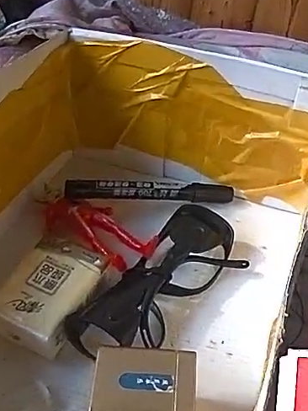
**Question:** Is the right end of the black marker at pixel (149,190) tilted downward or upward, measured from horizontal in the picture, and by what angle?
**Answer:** 2 deg down

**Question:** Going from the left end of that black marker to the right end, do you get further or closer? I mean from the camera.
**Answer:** further

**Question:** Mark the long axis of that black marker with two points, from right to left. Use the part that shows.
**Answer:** (234,195) and (64,188)

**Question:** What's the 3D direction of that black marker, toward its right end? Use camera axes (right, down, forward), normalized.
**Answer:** [0.97, 0.04, 0.25]

